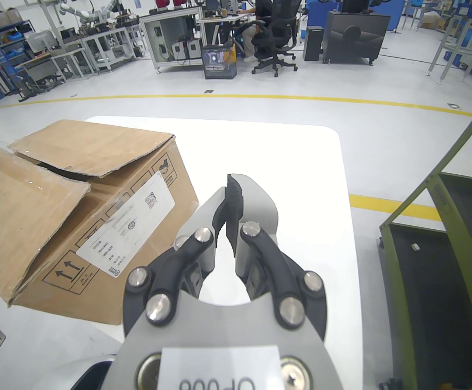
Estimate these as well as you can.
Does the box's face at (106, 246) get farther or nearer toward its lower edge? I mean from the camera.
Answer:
Farther.
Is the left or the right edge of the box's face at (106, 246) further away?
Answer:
Right.
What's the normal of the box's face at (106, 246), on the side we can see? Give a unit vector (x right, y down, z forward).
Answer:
[0.92, 0.23, -0.32]
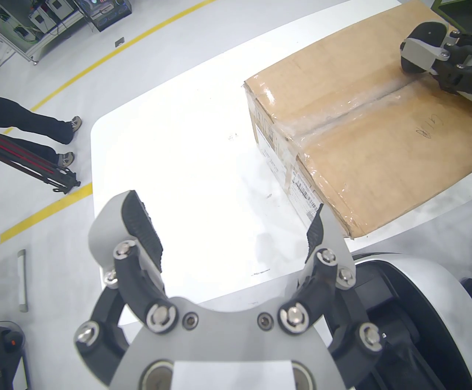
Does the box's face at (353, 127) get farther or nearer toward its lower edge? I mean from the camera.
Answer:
Nearer.
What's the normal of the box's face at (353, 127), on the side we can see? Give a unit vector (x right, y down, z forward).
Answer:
[-0.20, -0.28, -0.94]
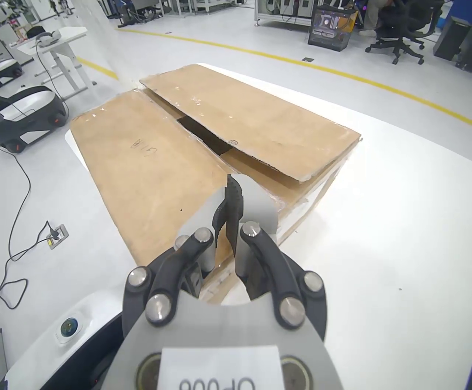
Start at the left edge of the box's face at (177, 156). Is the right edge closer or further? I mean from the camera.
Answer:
Closer.
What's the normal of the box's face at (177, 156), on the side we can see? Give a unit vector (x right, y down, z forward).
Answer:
[-0.09, -0.50, -0.86]
